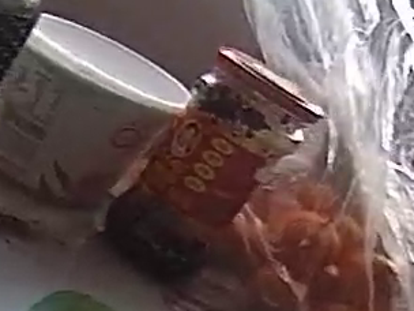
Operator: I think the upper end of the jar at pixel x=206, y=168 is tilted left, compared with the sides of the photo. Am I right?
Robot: Nope.
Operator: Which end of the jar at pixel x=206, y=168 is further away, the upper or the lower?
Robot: Lower.
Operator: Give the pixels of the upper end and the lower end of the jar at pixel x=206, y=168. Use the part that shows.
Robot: x=276, y=72 and x=138, y=266
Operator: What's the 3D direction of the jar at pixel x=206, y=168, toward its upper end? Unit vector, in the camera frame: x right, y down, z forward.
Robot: x=0.54, y=-0.81, z=-0.25
